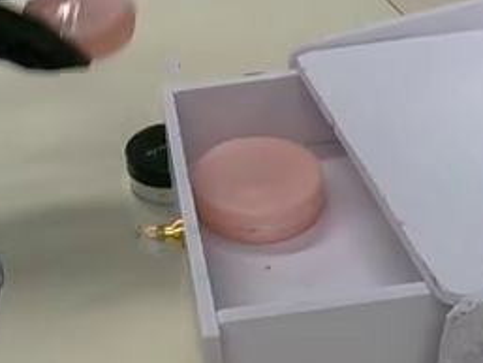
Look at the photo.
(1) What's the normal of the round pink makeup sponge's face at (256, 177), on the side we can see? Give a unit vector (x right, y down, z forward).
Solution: (-0.01, -0.75, -0.66)
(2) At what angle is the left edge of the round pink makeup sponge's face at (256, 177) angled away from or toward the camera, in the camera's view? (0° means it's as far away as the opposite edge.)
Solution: 0°.
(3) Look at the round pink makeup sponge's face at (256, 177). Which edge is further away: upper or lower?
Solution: The upper edge.
